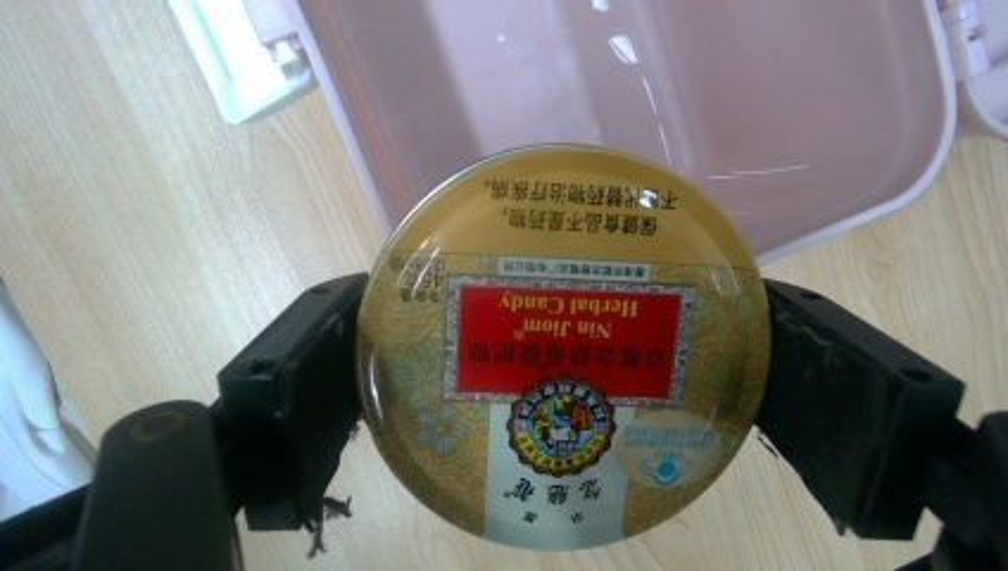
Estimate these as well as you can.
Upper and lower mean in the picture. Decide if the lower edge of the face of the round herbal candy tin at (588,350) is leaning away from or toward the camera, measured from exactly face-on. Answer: away
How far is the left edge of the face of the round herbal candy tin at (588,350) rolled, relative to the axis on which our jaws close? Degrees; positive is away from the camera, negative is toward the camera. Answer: -2
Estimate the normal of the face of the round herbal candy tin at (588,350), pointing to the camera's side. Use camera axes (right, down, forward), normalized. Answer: (0.04, 0.15, -0.99)
